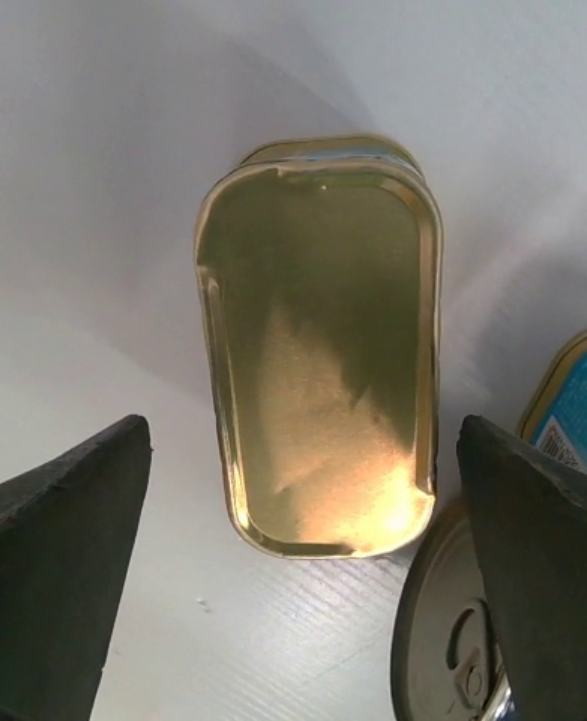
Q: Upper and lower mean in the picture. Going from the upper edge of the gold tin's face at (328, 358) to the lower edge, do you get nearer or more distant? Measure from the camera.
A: More distant
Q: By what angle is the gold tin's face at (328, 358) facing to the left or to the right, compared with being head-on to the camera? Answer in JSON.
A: {"direction": "left", "degrees": 2}
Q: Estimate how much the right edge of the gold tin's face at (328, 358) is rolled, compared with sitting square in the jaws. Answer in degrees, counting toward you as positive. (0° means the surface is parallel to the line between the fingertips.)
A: 4
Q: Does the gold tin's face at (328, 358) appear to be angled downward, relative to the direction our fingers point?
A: No
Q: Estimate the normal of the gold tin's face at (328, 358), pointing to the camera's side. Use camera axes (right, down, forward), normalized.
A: (-0.08, 0.37, -0.93)
